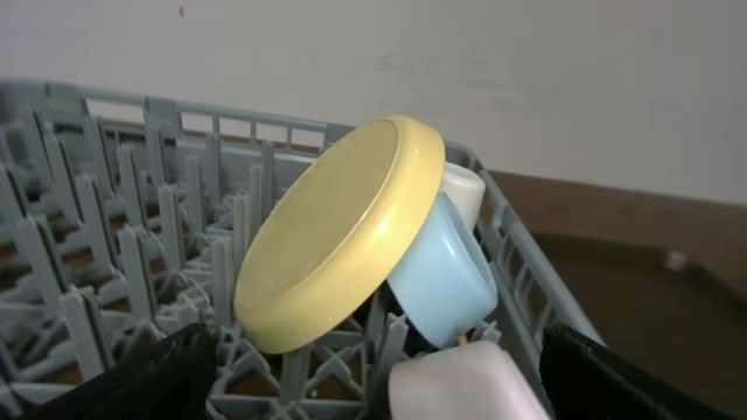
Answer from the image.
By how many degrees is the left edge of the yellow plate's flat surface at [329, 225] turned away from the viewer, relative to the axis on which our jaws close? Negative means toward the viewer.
43
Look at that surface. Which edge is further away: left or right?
left
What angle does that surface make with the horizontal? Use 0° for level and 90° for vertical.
54 degrees
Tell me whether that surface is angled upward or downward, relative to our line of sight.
up
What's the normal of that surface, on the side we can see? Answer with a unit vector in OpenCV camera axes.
x=-0.68, y=-0.60, z=-0.43
